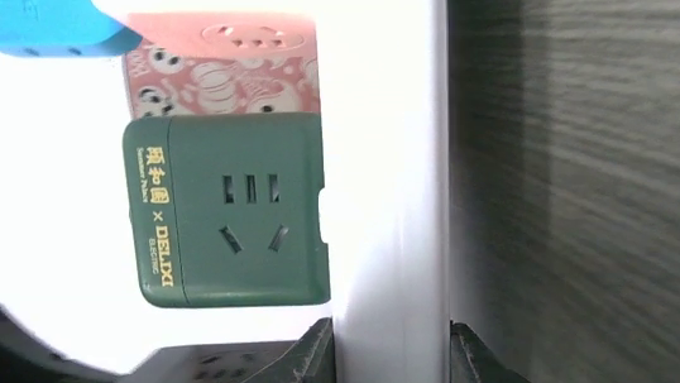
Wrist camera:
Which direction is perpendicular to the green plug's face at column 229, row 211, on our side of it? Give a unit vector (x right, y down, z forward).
x=-0.16, y=0.05, z=-0.99
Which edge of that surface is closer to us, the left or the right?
right
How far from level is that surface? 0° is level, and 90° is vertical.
69 degrees
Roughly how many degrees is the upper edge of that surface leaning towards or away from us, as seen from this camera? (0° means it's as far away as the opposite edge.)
6 degrees towards
